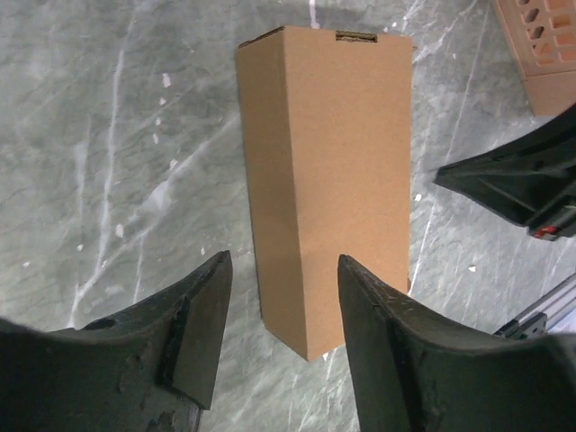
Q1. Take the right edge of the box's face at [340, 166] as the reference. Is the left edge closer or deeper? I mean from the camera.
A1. closer

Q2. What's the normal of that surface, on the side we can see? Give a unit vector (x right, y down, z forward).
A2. [0.55, 0.17, -0.82]

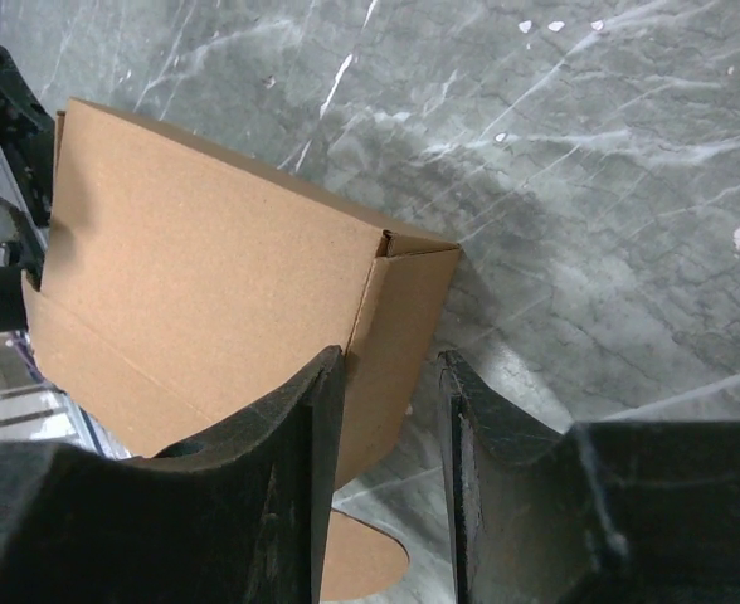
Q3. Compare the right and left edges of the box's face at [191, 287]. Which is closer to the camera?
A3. right

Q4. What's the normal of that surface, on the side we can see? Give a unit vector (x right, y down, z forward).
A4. [-0.55, 0.10, -0.83]

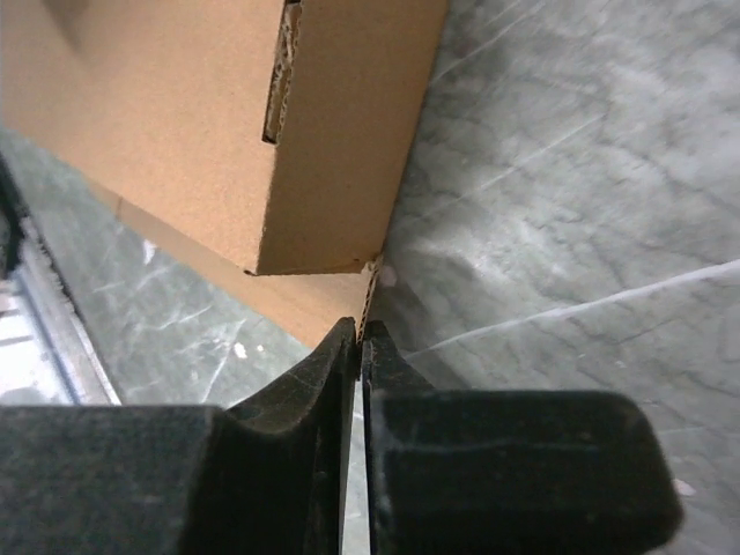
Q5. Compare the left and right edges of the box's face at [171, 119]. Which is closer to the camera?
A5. right

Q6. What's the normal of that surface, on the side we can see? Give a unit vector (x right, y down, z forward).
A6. [-0.59, 0.12, -0.80]

